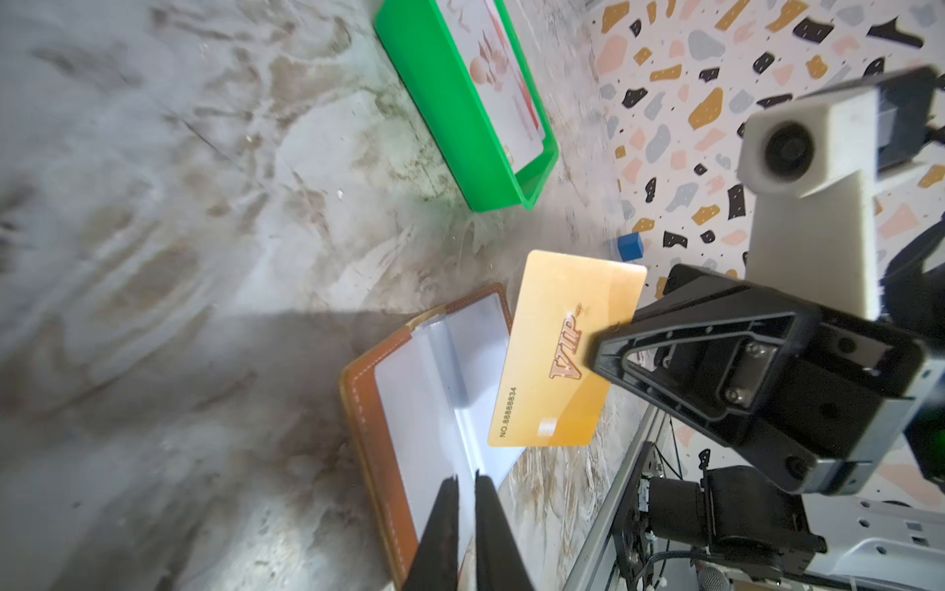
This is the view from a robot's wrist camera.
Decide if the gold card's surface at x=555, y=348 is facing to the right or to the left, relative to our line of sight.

right

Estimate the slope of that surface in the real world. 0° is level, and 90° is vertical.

48°

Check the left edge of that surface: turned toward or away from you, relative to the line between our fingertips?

toward

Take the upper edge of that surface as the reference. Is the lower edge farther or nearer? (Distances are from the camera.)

farther

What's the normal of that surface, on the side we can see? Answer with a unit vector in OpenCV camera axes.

(0.23, 0.32, -0.92)

